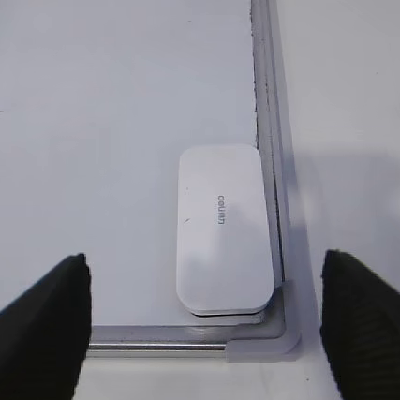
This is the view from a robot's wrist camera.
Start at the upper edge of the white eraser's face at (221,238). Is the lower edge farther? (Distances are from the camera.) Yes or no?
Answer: No
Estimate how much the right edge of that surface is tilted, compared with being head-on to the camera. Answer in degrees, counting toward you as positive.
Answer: 3
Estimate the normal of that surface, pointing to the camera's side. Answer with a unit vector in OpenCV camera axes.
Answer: [-0.08, -0.58, -0.81]
